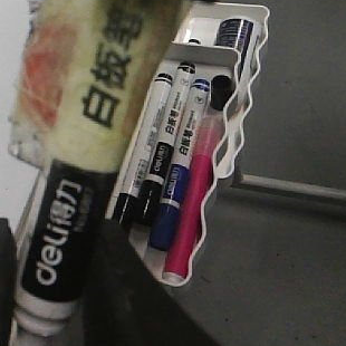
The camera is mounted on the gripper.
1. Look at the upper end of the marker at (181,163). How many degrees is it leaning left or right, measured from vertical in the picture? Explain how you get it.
Ends: upper (201,78); lower (160,249)
Result: right by 14 degrees
